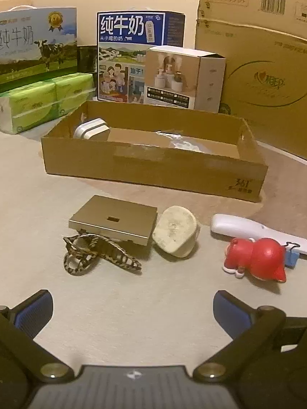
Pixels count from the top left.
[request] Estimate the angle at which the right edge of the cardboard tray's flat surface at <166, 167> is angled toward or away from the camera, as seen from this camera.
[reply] 5 degrees toward
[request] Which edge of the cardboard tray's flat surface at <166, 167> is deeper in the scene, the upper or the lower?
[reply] Lower
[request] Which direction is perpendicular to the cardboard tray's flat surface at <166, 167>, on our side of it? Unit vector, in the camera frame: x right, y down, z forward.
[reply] x=-0.12, y=0.61, z=-0.78
